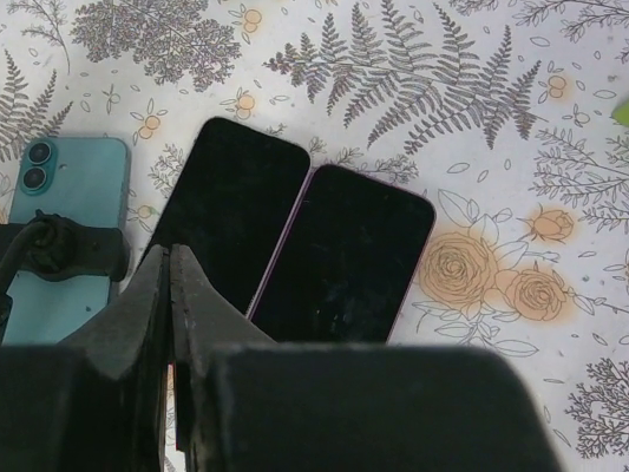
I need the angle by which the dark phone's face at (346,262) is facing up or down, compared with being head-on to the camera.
up by 4 degrees
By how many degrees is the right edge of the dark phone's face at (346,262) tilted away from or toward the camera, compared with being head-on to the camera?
away from the camera by 7 degrees
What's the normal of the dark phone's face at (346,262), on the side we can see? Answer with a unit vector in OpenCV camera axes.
x=0.06, y=-0.12, z=-0.99
